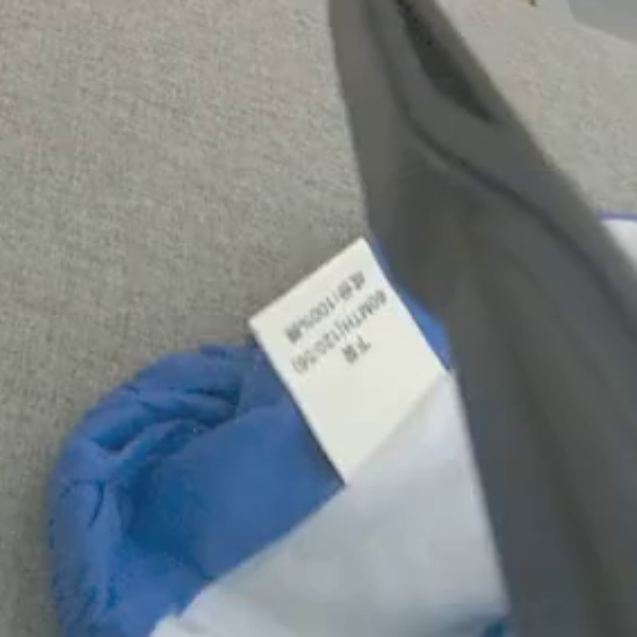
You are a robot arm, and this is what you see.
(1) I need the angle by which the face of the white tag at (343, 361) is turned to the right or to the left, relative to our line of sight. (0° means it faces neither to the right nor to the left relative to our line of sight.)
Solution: To the right by 29 degrees.
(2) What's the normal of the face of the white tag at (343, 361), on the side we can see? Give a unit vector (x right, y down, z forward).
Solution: [0.46, -0.10, -0.88]
